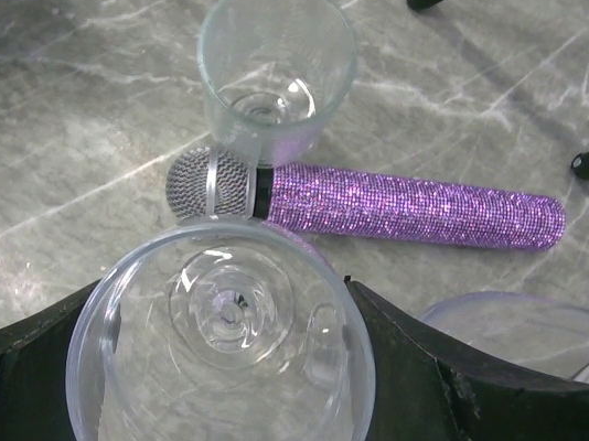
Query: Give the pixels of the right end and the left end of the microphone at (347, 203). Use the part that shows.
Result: (563, 231) and (166, 179)
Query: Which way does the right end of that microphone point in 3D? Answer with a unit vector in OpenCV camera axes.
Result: [0.97, 0.12, 0.21]
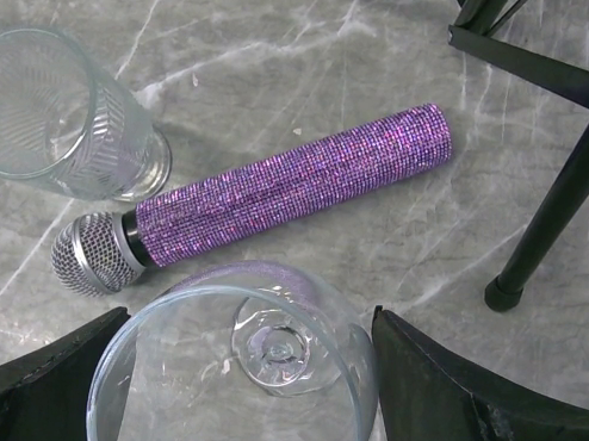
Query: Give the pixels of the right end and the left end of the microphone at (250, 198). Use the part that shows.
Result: (448, 127) and (54, 270)
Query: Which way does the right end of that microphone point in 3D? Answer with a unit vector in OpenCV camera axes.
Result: [0.94, -0.33, 0.03]
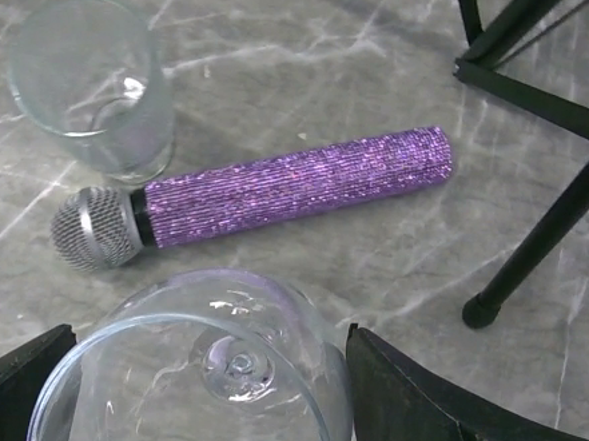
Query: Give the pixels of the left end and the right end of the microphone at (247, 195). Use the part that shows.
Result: (52, 238) and (450, 152)
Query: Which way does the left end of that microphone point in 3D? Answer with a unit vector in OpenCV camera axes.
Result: [-0.96, 0.21, -0.21]
